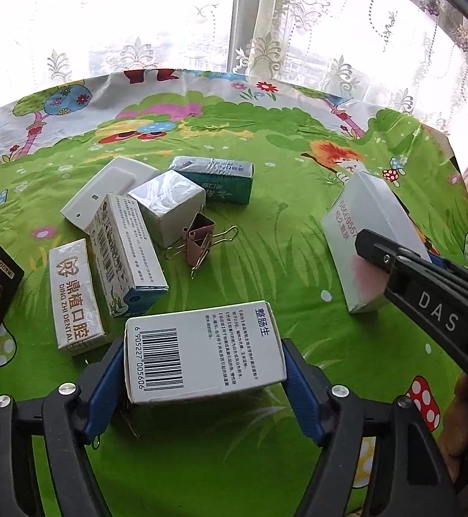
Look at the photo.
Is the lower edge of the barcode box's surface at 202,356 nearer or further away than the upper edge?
Nearer.
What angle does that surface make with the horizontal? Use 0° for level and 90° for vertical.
1 deg.
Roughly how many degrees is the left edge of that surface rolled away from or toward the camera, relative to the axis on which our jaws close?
Toward the camera by 2 deg.
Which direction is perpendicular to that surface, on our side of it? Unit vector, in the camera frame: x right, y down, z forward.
(0.16, -0.58, -0.80)
